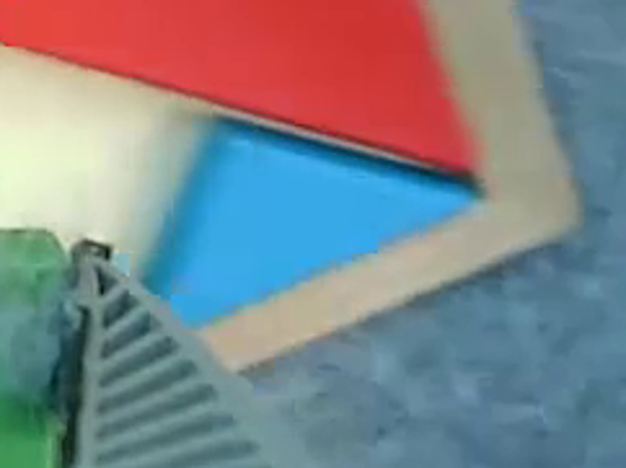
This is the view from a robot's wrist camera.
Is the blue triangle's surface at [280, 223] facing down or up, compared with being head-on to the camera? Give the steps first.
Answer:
Normal (right, down, forward): (0.32, 0.48, -0.82)
Result: Down.
